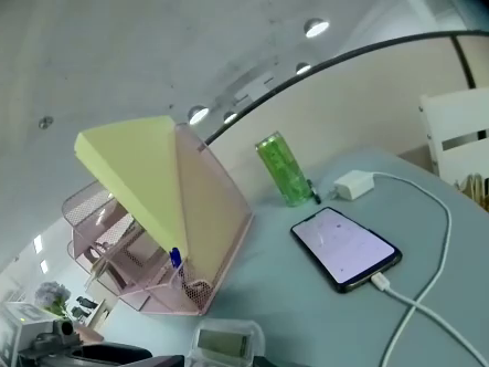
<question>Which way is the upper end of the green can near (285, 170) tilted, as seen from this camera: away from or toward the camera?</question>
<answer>toward</answer>
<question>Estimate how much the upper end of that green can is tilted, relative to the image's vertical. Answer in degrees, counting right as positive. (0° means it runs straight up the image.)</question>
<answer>-29</answer>
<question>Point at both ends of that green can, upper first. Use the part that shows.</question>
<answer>(265, 138) and (302, 202)</answer>
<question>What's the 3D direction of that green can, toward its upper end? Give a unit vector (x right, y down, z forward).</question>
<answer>[-0.56, -0.81, -0.17]</answer>
